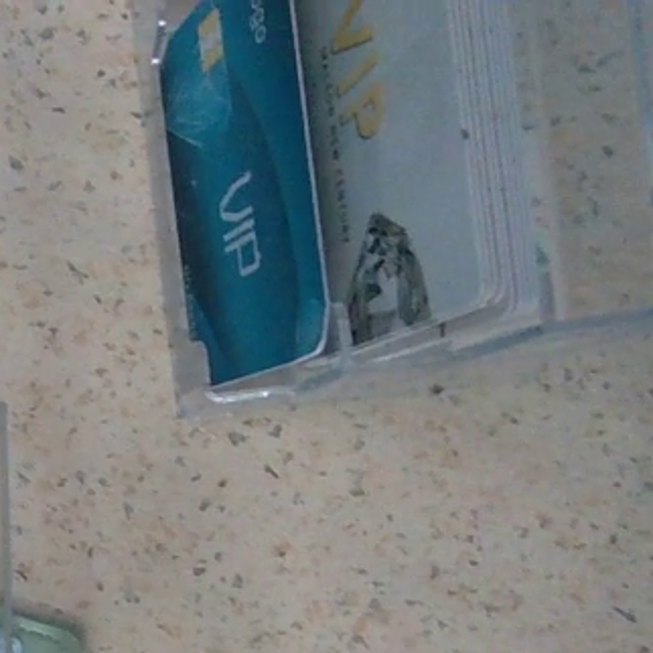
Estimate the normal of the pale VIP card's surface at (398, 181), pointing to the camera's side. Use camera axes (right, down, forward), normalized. (-0.71, -0.03, -0.70)
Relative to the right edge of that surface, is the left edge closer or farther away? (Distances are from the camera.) Farther away
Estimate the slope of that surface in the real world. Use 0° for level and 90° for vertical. 56 deg
